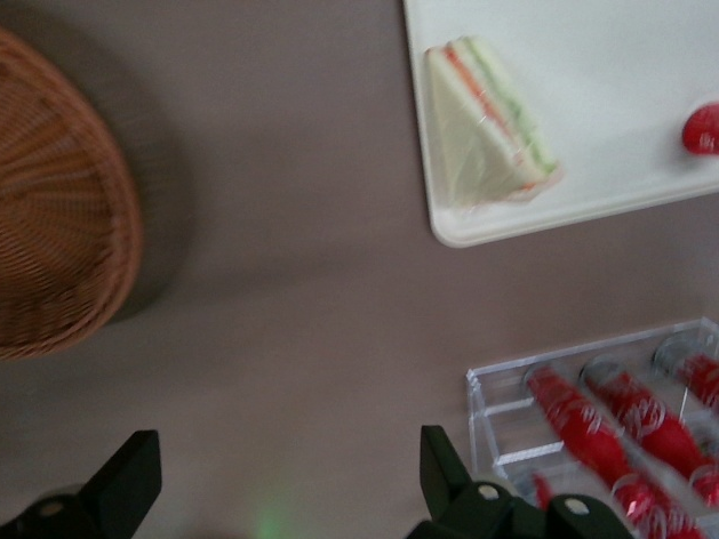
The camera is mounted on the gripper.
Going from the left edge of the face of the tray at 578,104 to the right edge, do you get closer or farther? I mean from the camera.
farther
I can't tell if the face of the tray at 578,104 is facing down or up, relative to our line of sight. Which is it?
down
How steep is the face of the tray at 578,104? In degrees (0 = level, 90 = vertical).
1°
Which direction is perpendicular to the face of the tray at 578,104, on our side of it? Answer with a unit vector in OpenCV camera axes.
[0.13, 0.42, -0.90]
